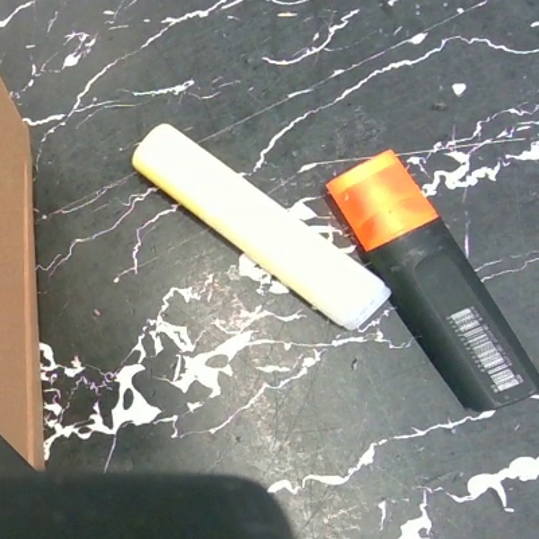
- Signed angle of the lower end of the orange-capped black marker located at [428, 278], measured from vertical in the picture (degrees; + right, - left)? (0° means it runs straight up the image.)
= 32
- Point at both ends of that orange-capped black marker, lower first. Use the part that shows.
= [508, 404] and [357, 166]
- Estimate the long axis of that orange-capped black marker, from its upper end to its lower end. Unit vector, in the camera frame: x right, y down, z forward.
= [0.47, 0.88, -0.01]
